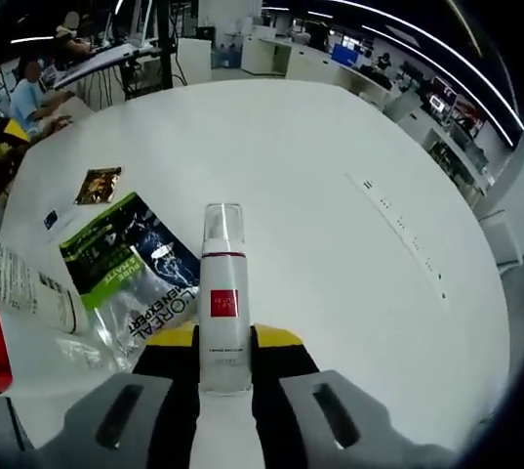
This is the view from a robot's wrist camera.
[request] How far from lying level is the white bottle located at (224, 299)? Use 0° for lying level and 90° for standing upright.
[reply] 2 degrees.
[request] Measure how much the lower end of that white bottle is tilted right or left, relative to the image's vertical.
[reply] 1 degree right.
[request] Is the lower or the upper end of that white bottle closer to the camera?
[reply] Lower.
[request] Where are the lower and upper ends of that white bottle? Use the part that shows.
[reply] (226, 394) and (221, 203)
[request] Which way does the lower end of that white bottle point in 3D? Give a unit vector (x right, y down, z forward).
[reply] [0.12, 0.83, -0.54]
